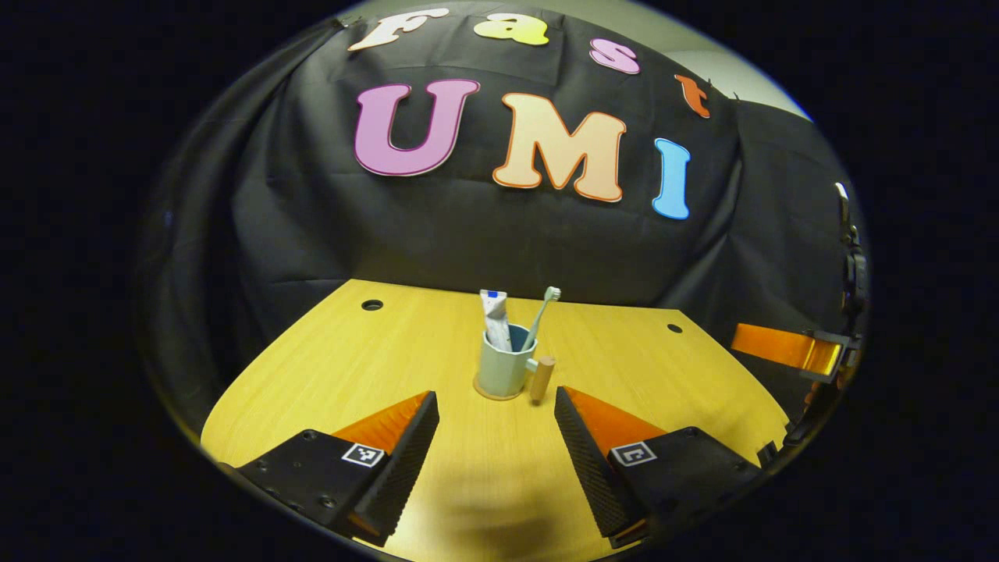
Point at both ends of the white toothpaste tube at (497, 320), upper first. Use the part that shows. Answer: (493, 288) and (500, 352)
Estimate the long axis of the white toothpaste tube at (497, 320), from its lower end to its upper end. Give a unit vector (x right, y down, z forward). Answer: x=-0.09, y=-0.98, z=-0.16
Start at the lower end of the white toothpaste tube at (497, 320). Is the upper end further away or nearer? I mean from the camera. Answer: Nearer
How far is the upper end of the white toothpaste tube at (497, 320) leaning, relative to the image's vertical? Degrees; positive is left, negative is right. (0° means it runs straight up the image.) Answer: 6
